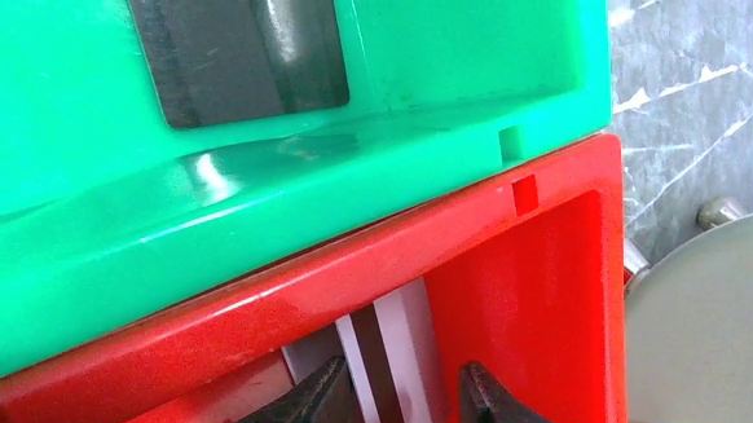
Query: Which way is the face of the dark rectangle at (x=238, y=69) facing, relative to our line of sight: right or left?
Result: right
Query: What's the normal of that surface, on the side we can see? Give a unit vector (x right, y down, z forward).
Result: x=0.54, y=0.08, z=-0.84
